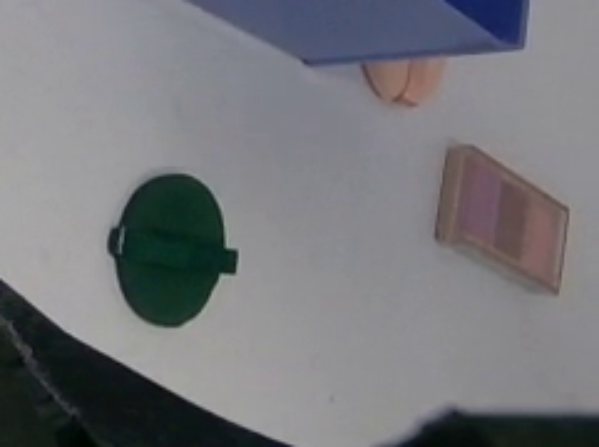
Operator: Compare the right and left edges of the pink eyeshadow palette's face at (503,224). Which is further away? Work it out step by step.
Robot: Normal (right, down, forward): x=0.84, y=0.03, z=-0.54
Result: right
